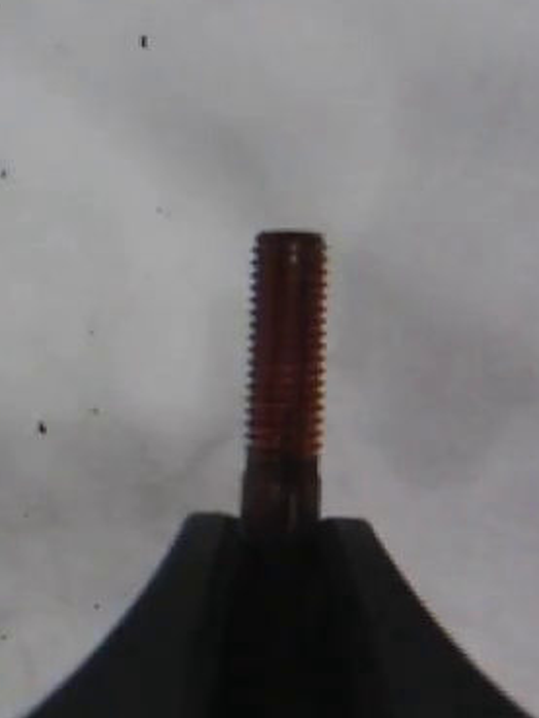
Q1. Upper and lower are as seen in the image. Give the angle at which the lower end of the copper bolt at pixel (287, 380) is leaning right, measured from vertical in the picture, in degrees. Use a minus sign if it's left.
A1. -3

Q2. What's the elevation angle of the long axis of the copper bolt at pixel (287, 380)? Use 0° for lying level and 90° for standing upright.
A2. 16 deg

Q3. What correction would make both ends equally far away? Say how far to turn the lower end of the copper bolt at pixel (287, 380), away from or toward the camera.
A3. turn it 3 deg away from the camera

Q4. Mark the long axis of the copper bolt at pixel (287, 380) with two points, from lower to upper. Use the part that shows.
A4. (280, 532) and (293, 231)

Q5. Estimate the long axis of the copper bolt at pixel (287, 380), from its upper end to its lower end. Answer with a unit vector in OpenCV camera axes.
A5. (-0.05, 1.00, -0.08)

